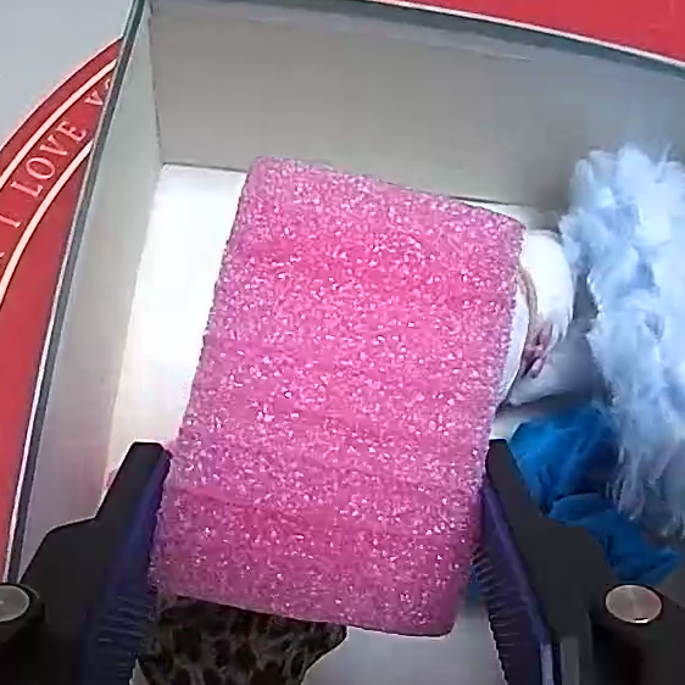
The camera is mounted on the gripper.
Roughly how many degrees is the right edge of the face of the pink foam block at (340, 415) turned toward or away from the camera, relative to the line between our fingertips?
away by 6°
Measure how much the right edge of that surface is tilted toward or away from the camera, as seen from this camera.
away by 8°
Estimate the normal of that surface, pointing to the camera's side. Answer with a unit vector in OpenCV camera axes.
[0.14, -0.19, -0.97]
